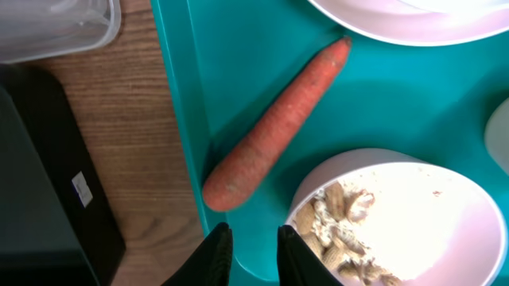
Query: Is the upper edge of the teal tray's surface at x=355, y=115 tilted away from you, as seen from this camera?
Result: no
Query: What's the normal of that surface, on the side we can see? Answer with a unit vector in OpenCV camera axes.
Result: x=-0.10, y=0.37, z=-0.93
